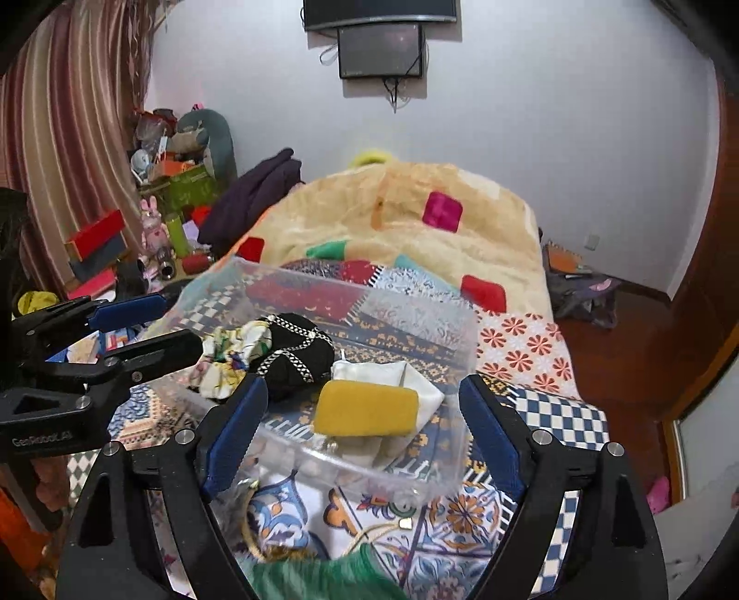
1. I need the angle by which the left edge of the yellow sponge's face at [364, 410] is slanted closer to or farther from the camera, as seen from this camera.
closer to the camera by 3°
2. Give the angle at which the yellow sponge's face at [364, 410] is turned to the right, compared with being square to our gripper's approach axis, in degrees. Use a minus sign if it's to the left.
3
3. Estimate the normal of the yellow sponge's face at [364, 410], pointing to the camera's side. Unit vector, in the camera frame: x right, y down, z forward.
(0.06, -0.49, -0.87)
